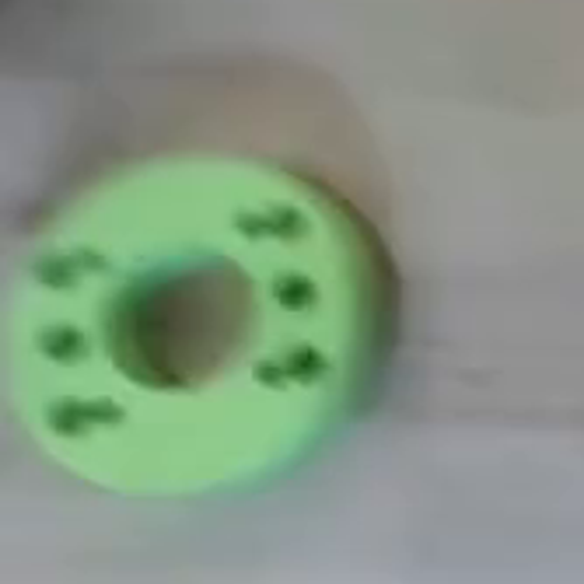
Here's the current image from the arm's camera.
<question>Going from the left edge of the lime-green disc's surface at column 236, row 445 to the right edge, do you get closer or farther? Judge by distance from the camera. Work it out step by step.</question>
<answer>Normal (right, down, forward): x=-0.43, y=-0.14, z=-0.89
Result: Closer.</answer>
